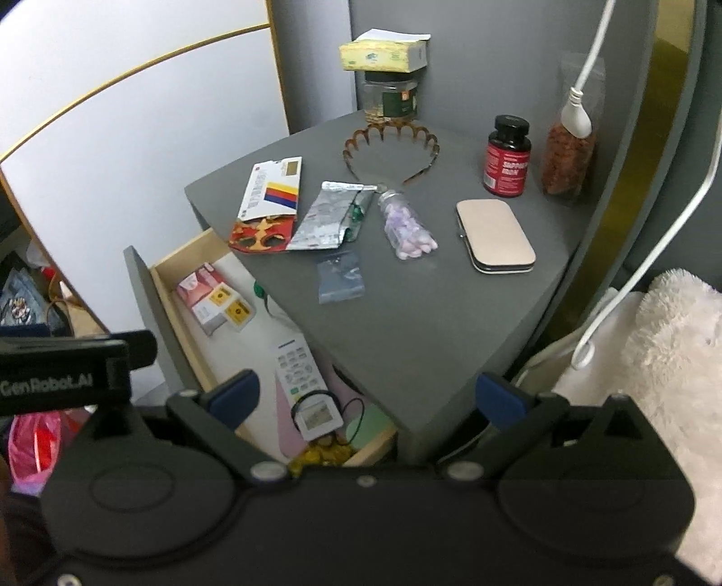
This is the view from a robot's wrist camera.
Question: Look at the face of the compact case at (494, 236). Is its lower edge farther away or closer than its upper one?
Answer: Closer

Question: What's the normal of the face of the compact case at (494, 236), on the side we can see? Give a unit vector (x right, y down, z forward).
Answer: [-0.11, -0.67, -0.73]

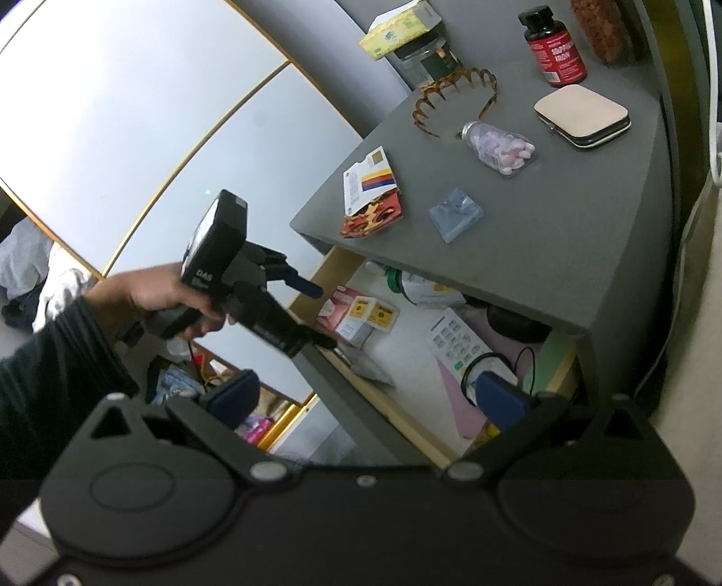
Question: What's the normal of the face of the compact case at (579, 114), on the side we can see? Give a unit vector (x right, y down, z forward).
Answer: [-0.65, -0.55, -0.52]

